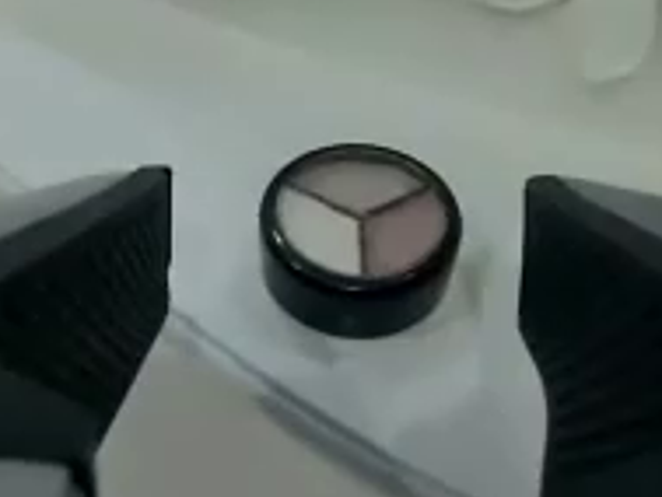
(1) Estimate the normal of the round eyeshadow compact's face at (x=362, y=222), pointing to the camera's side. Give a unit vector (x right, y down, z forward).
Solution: [0.03, -0.61, -0.79]
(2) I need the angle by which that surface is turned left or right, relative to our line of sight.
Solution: right by 5°
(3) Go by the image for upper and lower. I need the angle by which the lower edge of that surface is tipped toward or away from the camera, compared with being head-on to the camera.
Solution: toward by 40°
